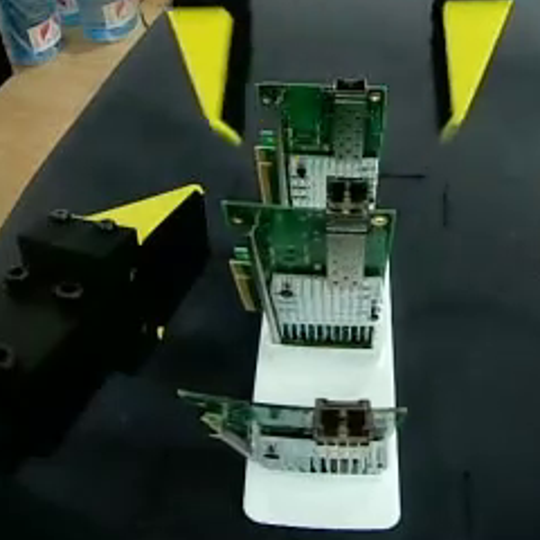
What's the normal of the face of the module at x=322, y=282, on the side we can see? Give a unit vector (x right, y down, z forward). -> [-0.17, 0.84, -0.52]
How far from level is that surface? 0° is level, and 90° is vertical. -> 88°
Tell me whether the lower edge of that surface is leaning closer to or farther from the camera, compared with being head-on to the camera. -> Farther from the camera
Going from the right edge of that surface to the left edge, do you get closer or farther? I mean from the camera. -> Farther
